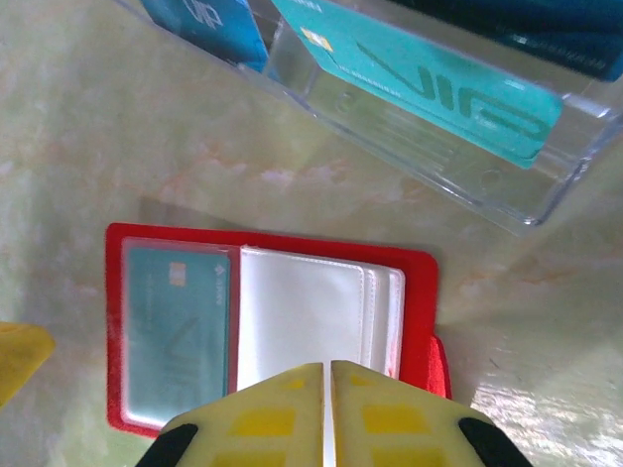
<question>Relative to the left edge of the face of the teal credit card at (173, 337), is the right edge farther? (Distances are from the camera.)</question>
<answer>No</answer>
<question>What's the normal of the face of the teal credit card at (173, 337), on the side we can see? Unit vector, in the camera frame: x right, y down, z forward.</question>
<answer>(-0.30, 0.06, -0.95)</answer>
